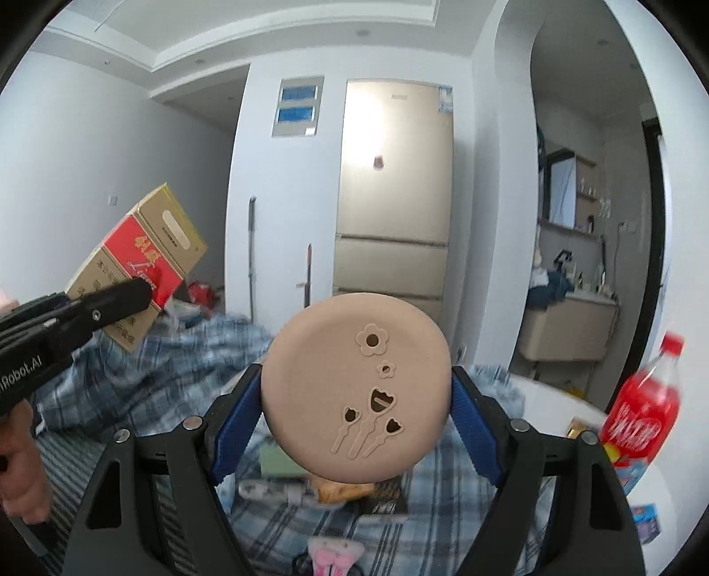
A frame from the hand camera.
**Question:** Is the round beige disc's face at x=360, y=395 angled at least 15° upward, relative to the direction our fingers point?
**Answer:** Yep

